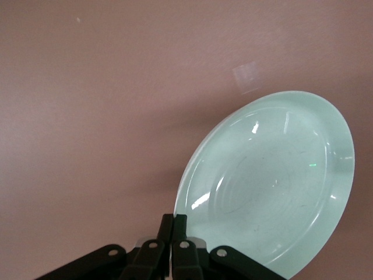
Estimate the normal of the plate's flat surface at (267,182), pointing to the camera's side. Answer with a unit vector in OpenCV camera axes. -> [0.18, 0.27, -0.95]
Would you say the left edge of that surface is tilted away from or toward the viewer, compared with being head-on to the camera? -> Toward the viewer
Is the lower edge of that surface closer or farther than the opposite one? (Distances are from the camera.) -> Farther
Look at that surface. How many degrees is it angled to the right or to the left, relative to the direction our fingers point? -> To the right by 11°
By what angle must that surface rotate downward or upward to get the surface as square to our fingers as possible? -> Turn it upward by 12°
